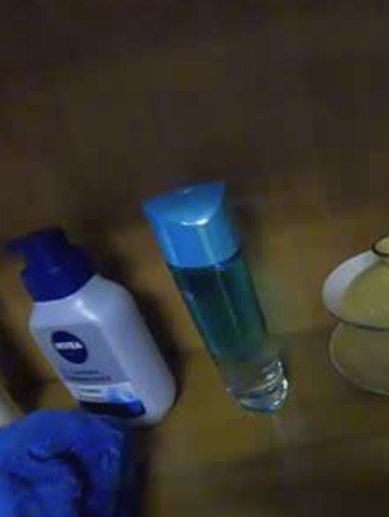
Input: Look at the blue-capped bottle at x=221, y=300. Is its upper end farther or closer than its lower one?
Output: Closer
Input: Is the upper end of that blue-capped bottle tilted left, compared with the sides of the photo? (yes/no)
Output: Yes
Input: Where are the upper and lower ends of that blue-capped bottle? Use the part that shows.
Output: x=179, y=189 and x=271, y=410
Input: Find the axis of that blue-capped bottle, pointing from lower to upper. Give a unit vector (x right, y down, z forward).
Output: [-0.32, -0.82, -0.48]
